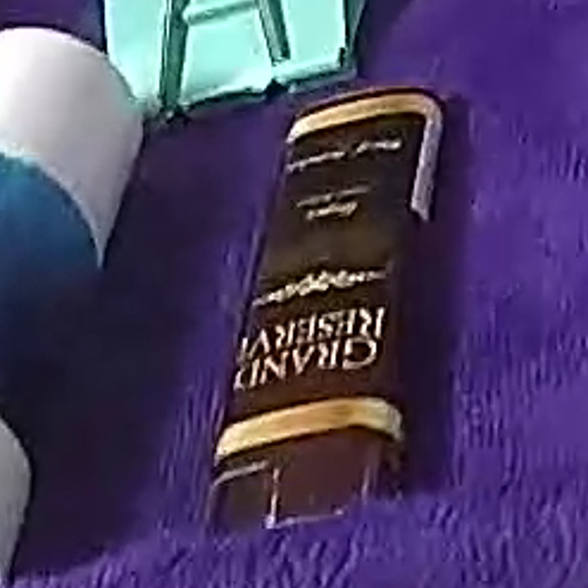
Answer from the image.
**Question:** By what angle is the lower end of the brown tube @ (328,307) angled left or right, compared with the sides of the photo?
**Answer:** 10° left

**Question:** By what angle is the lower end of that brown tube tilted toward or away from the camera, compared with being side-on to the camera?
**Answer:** 46° toward the camera

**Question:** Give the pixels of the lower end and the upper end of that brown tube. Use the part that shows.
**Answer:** (294,536) and (377,82)

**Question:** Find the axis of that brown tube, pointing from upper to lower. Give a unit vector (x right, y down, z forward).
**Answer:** [-0.12, 0.70, -0.70]

